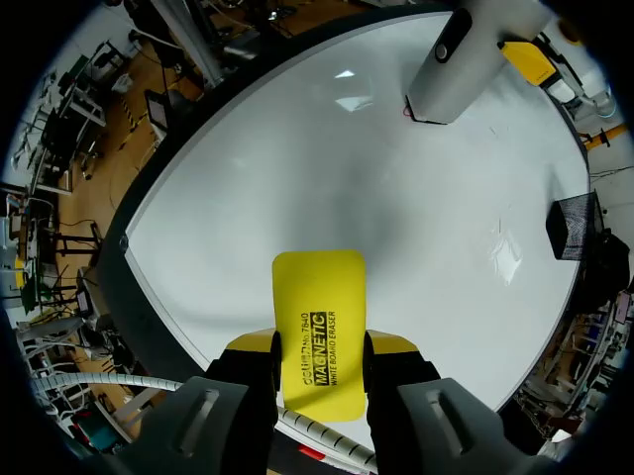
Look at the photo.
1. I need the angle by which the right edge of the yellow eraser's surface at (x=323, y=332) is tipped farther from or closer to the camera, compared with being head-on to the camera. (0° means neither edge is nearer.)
0 deg.
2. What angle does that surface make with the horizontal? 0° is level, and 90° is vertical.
9 deg.
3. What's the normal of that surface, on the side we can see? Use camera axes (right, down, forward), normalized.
[-0.03, -0.21, -0.98]
